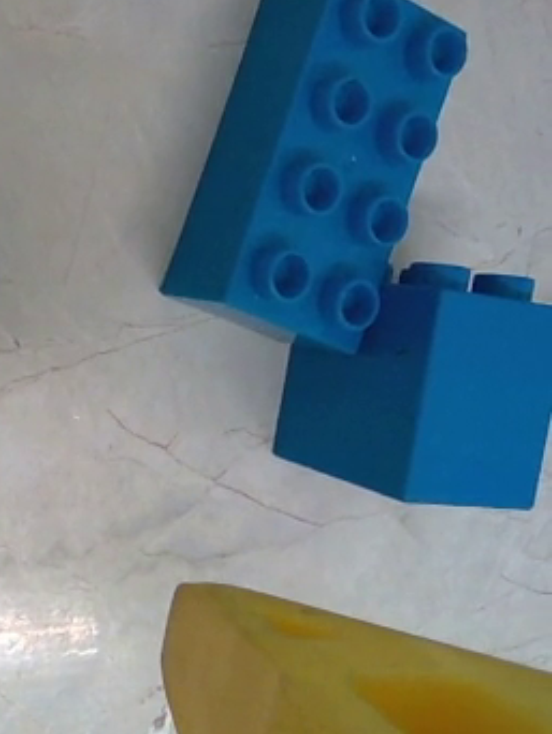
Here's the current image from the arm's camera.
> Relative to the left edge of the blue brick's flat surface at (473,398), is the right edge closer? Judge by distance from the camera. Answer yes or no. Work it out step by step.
Normal (right, down, forward): (0.66, 0.14, -0.74)
Result: No
